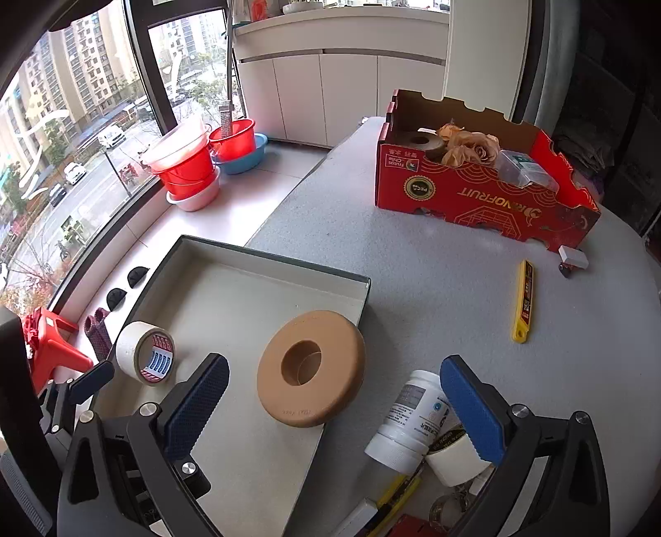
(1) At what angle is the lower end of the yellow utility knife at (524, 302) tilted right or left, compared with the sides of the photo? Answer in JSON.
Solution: {"direction": "left", "degrees": 5}
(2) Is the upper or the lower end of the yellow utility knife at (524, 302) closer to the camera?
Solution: the lower end
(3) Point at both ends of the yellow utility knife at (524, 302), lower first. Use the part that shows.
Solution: (519, 343) and (525, 260)
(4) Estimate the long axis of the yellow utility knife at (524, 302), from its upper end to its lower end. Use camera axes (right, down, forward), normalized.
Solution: [-0.48, 0.74, -0.48]
